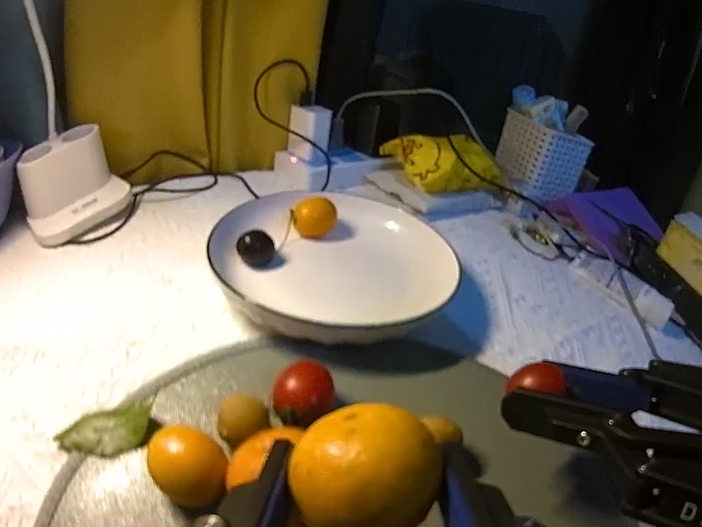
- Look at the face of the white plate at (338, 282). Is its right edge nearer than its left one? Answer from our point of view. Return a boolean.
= False
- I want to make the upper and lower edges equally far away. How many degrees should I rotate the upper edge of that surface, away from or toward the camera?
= Turn it toward the camera by 54°.
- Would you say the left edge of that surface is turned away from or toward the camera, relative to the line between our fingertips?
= Toward.
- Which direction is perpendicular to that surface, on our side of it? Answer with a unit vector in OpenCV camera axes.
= (0.17, -0.82, -0.54)
